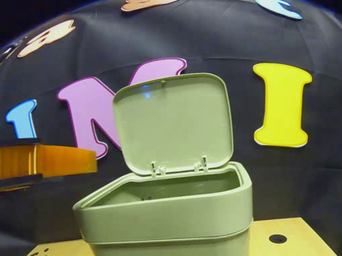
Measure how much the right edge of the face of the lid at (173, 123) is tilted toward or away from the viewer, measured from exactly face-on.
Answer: toward by 11 deg
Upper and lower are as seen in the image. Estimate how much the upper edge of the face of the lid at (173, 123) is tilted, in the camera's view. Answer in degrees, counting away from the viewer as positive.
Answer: 1
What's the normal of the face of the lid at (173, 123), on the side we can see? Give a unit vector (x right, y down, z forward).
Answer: x=-0.21, y=0.00, z=-0.98
